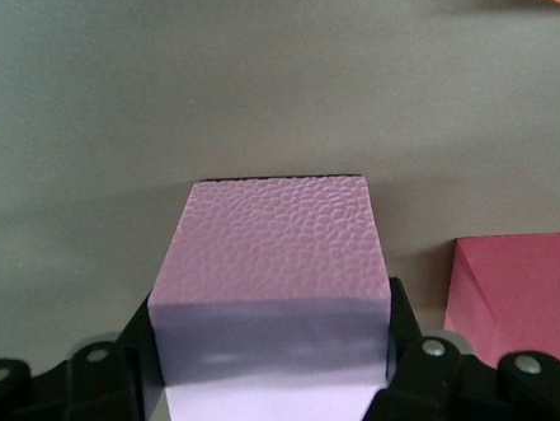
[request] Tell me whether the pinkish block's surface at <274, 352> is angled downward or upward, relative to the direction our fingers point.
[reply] Down.
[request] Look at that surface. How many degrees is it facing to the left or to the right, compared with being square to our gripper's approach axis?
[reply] 1 degree right.
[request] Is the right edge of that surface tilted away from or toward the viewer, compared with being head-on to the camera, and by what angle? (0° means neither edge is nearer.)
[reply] 3 degrees toward.
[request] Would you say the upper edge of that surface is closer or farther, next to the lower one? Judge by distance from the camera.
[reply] Closer.
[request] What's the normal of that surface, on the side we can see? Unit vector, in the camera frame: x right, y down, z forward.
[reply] [-0.03, 0.47, -0.88]
